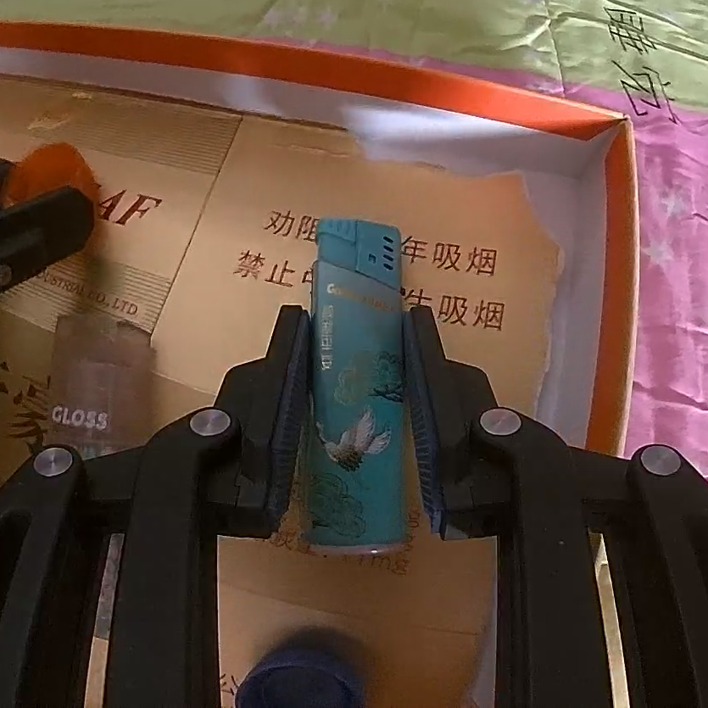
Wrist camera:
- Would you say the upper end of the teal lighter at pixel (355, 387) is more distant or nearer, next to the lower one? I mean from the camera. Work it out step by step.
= Ends: upper (357, 219); lower (353, 553)
Axis, lower to upper (right, down, forward): x=0.01, y=-0.97, z=0.22
Result: More distant
